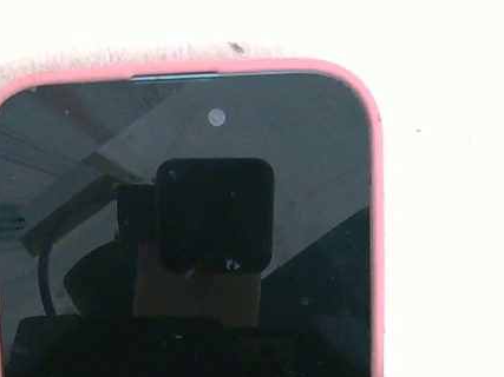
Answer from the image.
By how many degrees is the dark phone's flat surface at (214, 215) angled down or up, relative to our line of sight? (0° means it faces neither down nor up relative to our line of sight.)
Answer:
Up by 1 degree
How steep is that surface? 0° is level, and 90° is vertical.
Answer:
3 degrees
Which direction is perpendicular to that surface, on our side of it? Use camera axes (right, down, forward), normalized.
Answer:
x=0.12, y=-0.07, z=-0.99
